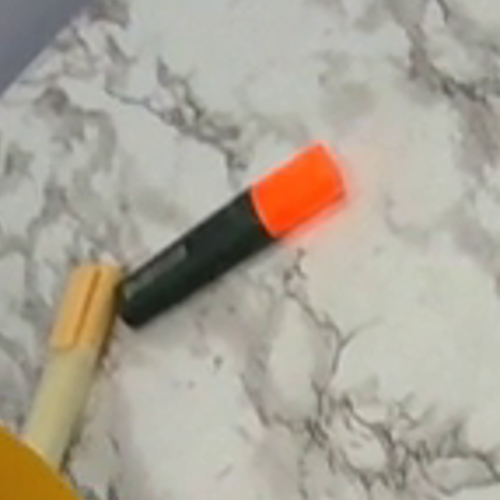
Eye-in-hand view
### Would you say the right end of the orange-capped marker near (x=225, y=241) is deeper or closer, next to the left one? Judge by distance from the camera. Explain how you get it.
Ends: right (x=337, y=166); left (x=117, y=312)
Axis, left to right (right, down, forward): x=0.82, y=-0.51, z=-0.27
Result: closer

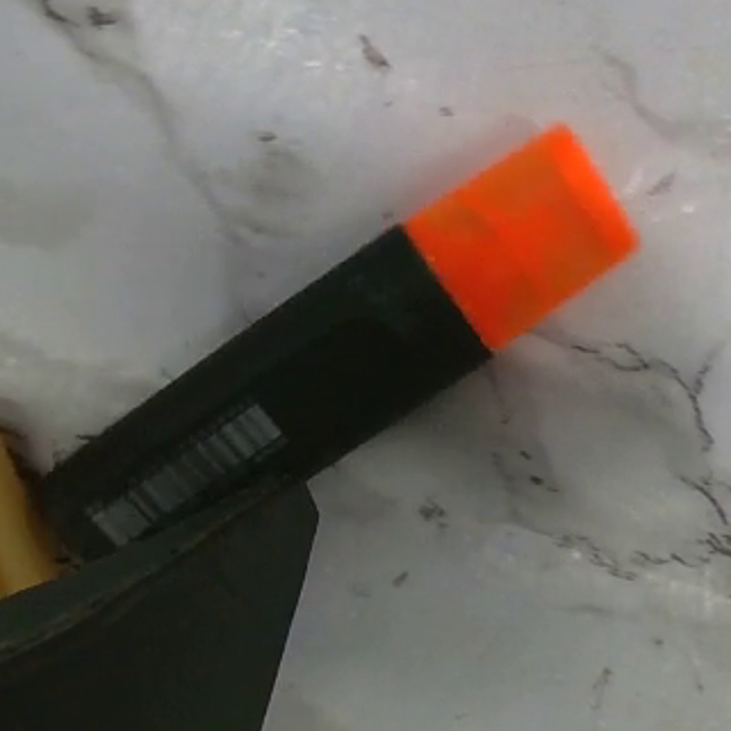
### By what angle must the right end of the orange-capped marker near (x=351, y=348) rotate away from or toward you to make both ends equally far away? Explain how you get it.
Ends: right (x=605, y=183); left (x=60, y=538)
Axis, left to right (right, down, forward): x=0.82, y=-0.56, z=-0.10
Result: turn it 6 degrees away from me

